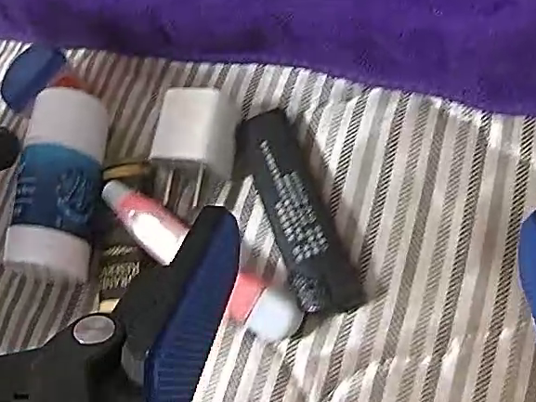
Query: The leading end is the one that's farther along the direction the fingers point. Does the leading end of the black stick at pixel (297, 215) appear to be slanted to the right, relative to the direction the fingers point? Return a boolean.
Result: False
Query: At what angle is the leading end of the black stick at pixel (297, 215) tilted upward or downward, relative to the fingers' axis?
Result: 39 degrees upward
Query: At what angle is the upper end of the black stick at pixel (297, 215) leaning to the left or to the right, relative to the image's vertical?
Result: 21 degrees to the left
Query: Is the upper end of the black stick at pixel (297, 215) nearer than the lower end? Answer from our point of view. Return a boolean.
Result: False
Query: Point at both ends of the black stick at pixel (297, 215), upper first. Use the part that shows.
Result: (259, 113) and (337, 314)
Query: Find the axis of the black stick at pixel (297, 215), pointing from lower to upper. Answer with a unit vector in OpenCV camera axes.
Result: (-0.30, -0.85, 0.43)
